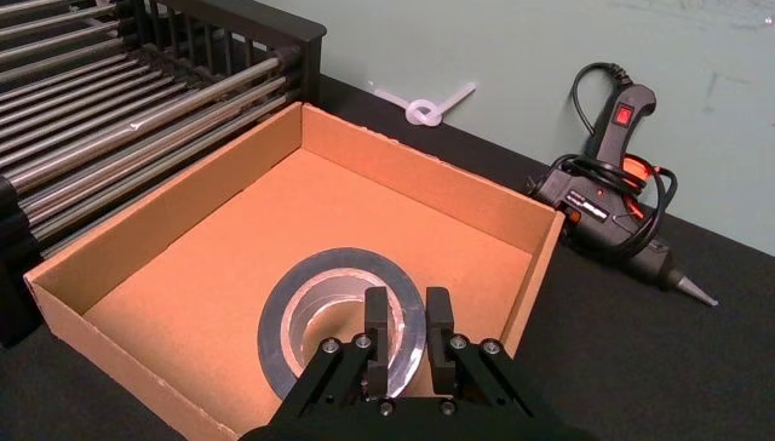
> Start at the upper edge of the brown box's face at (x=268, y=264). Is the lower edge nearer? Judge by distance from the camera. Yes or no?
yes
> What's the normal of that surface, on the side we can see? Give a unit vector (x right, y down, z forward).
(0.12, -0.71, -0.69)
